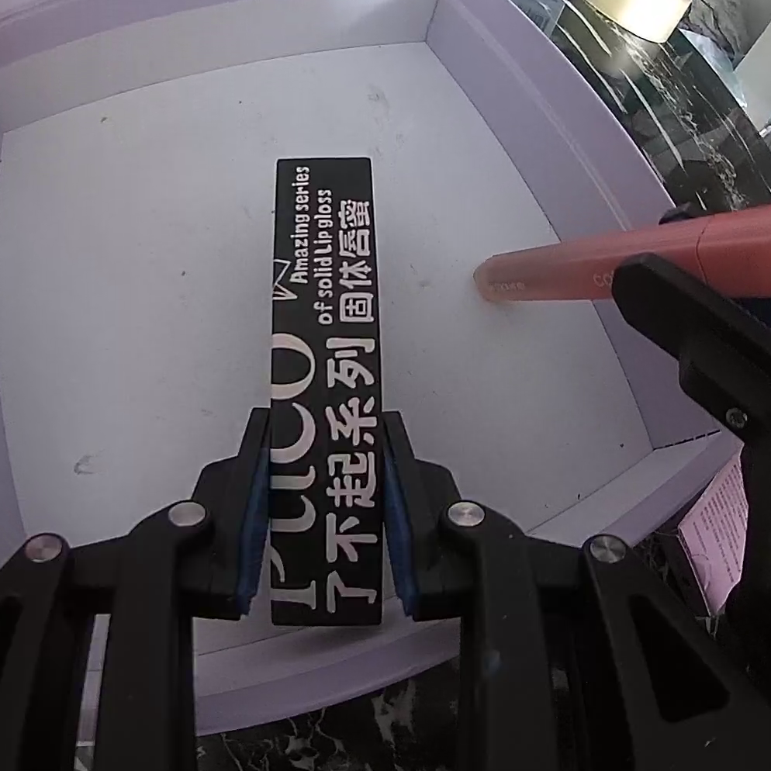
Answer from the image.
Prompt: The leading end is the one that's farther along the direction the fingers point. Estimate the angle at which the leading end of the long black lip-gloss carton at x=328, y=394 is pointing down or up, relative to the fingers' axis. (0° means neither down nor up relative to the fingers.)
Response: 58 degrees up

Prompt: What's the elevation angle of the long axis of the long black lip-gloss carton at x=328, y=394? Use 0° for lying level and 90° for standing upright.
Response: 7 degrees

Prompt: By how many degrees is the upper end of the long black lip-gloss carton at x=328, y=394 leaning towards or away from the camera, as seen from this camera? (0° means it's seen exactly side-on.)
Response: 7 degrees away from the camera

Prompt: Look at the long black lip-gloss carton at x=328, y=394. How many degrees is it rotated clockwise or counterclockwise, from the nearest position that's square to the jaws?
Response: 0 degrees

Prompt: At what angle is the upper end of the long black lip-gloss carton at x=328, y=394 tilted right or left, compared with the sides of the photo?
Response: 0 degrees

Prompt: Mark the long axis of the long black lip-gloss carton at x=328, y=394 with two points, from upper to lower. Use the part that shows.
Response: x=326, y=158 and x=329, y=628

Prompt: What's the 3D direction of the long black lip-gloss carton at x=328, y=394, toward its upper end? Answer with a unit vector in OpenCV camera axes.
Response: x=-0.03, y=-0.99, z=0.11

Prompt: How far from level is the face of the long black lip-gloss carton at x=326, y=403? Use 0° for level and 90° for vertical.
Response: 10 degrees

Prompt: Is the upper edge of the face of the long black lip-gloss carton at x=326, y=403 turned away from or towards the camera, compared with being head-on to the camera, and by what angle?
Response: 5 degrees away from the camera

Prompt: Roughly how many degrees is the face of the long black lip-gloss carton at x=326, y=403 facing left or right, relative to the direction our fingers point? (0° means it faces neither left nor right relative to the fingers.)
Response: 3 degrees left

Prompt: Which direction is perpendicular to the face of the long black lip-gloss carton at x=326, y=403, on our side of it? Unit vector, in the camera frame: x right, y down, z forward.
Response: x=0.10, y=-0.12, z=-0.99

